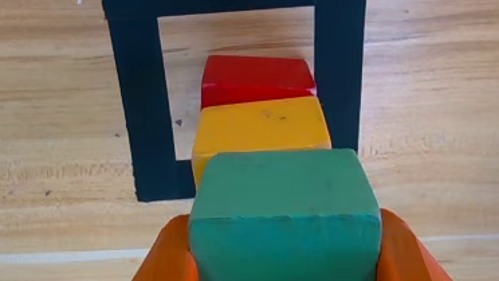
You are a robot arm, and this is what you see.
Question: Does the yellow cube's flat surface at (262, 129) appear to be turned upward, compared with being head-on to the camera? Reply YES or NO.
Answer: YES

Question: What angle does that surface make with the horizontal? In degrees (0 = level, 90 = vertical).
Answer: 85 deg

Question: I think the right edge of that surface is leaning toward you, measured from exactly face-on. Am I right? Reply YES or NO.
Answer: YES

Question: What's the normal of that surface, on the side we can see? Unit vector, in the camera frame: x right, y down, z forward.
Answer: x=-0.10, y=-0.88, z=-0.47

